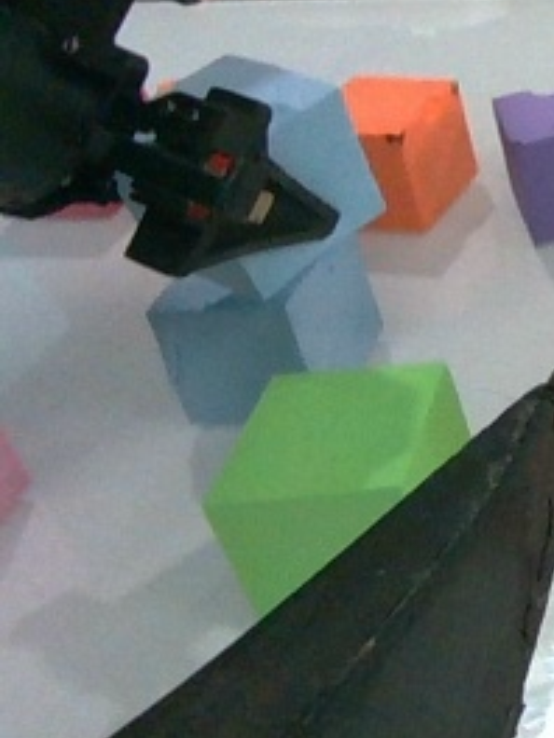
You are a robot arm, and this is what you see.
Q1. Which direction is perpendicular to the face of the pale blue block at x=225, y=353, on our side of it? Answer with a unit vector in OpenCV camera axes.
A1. x=-0.33, y=0.67, z=-0.67

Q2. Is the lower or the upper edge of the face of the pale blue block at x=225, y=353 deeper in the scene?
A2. lower

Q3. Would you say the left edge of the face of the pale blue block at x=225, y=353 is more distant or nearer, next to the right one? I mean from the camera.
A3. more distant

